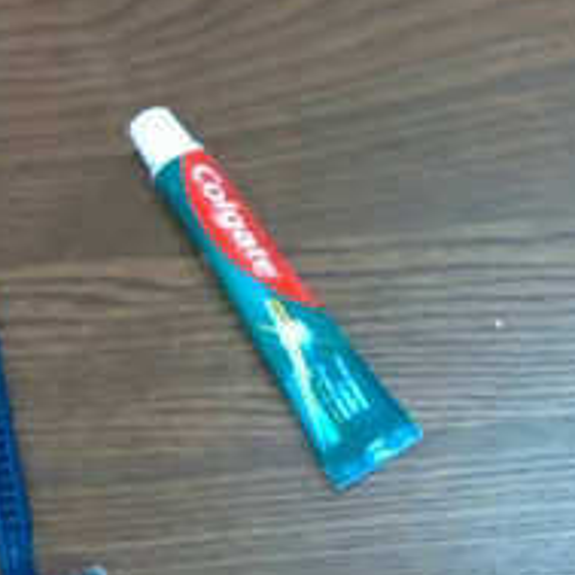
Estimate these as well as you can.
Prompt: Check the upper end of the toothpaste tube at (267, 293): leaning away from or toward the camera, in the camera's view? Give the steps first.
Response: Ends: upper (142, 113); lower (387, 463)
Axis, lower to upper (right, down, forward): (-0.54, -0.78, 0.30)
Result: away

